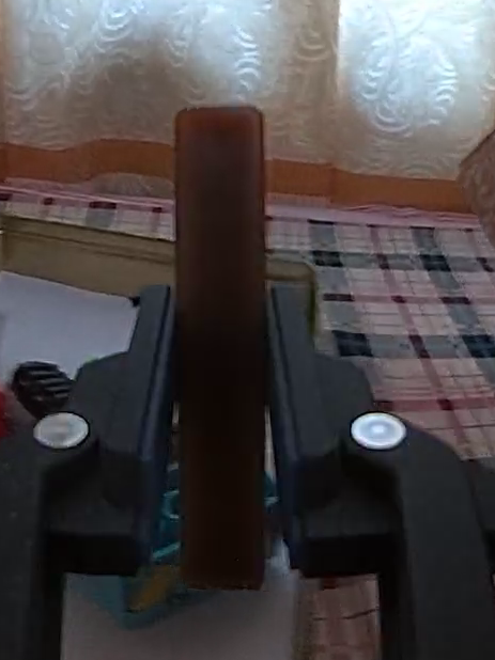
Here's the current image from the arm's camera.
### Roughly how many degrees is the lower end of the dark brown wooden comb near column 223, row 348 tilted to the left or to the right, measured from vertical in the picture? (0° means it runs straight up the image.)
1° right

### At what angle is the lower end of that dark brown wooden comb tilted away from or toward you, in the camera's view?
8° away

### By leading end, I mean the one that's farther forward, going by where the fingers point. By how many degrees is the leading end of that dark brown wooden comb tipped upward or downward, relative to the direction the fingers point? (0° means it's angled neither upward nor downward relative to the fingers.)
64° up

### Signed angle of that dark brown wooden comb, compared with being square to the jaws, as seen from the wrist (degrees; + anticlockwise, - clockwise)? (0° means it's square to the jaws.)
2

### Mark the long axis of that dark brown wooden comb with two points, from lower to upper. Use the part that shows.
column 229, row 589 and column 217, row 105

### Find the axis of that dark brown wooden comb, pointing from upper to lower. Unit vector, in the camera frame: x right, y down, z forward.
[0.03, 0.99, 0.10]

